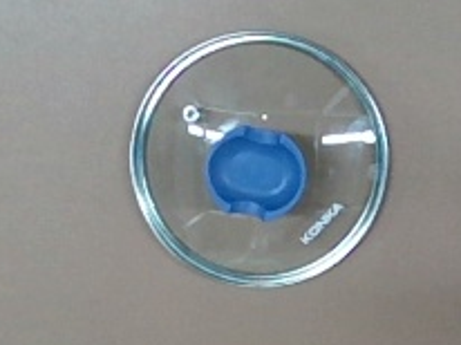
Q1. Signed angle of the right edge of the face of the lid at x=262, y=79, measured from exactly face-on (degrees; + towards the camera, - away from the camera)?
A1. 3

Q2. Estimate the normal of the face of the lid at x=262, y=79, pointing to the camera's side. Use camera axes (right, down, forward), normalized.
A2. (-0.09, 0.12, -0.99)

